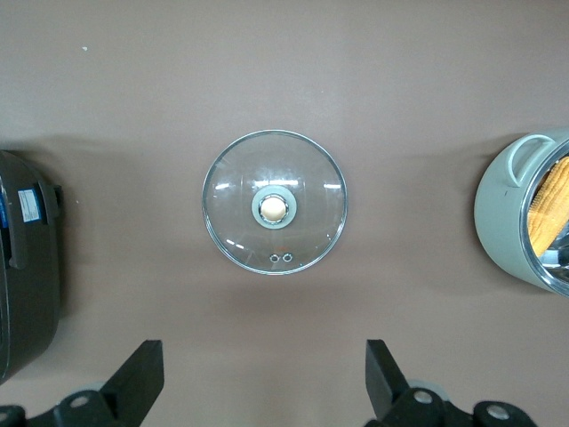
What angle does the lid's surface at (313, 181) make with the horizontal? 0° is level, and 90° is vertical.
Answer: 0°
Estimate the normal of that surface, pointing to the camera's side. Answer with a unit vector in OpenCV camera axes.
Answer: [-0.02, 0.13, -0.99]
